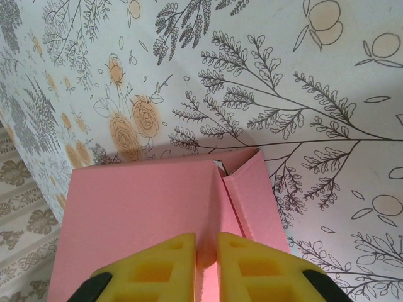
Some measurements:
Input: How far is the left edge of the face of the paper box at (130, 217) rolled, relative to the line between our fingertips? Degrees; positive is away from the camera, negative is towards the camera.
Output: 45
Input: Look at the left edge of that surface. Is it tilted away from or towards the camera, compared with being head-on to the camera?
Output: away from the camera
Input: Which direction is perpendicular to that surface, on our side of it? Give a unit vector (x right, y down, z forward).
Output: [-0.71, -0.17, -0.68]
